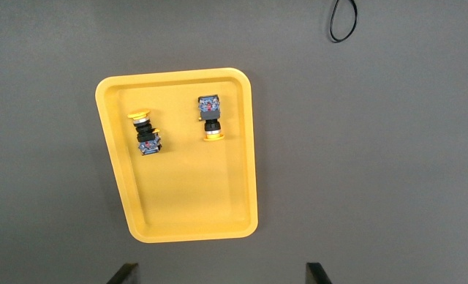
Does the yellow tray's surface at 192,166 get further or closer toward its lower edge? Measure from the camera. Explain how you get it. Normal (right, down, forward): (0.01, 0.28, -0.96)
Result: further
